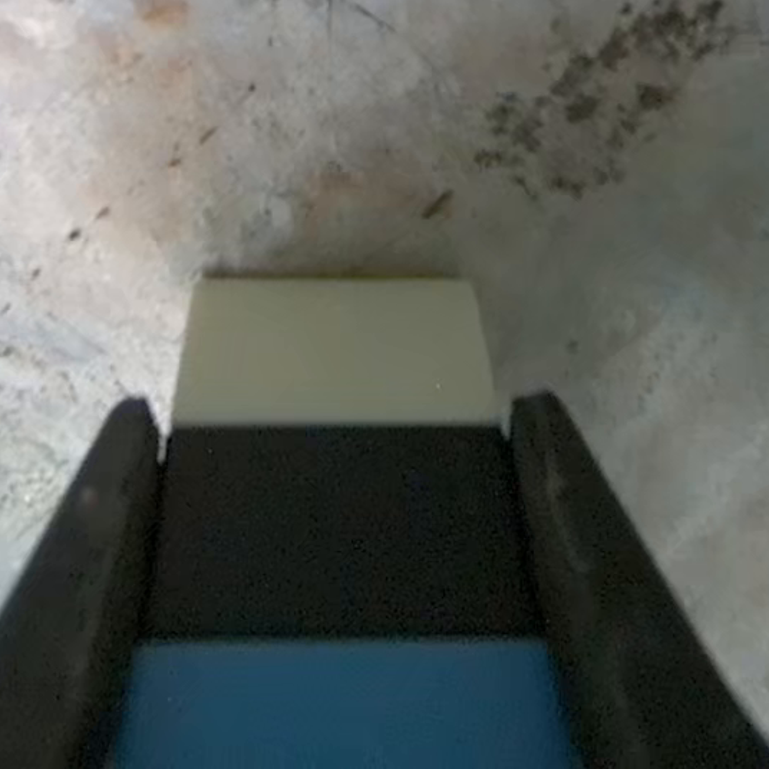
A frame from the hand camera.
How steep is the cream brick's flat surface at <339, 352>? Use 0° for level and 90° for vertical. 90 degrees
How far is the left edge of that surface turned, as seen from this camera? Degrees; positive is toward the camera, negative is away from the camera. 4
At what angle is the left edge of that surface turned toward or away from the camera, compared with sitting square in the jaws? 2 degrees toward
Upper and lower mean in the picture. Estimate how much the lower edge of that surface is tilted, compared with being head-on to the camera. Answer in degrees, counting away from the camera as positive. -50
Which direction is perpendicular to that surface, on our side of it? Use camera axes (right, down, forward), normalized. [0.06, -0.75, -0.66]
